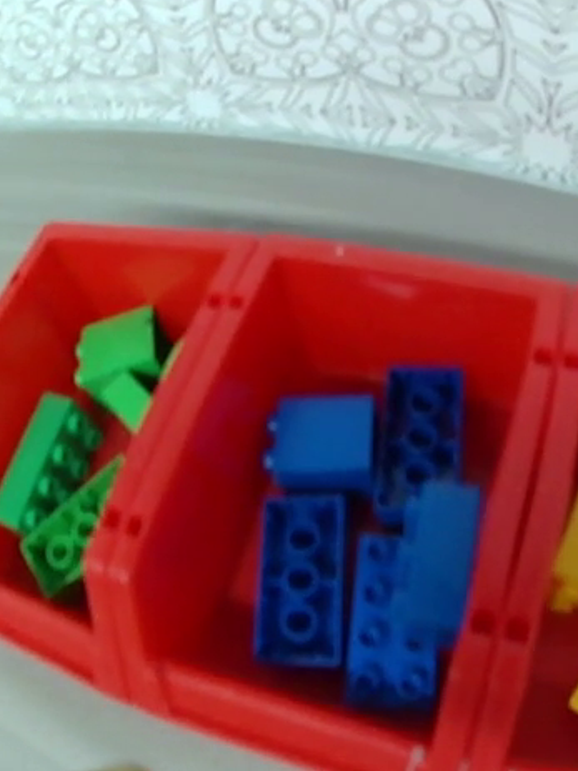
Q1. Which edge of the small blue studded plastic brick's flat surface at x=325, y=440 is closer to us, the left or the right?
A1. right

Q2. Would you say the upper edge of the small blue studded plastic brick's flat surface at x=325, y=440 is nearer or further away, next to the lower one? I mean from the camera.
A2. further away

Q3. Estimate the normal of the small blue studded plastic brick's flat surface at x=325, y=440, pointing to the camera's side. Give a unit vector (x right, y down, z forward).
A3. (-0.19, -0.53, -0.83)

